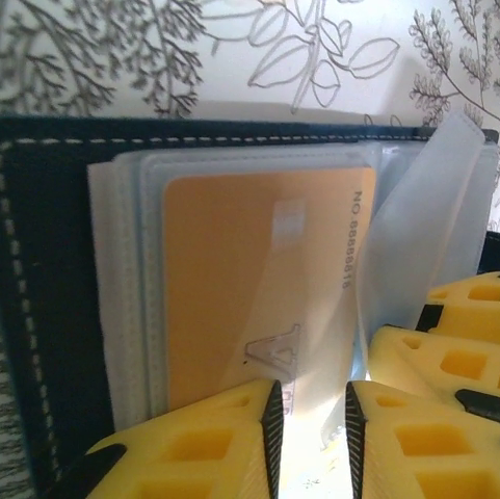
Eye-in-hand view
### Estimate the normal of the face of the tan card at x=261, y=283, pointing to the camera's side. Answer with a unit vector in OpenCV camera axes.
x=0.57, y=0.28, z=-0.77

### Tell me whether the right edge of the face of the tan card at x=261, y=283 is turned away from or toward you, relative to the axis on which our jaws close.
Away.

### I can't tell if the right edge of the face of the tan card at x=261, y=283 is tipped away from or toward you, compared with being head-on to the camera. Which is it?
Away.

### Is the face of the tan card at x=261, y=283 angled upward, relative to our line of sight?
No.

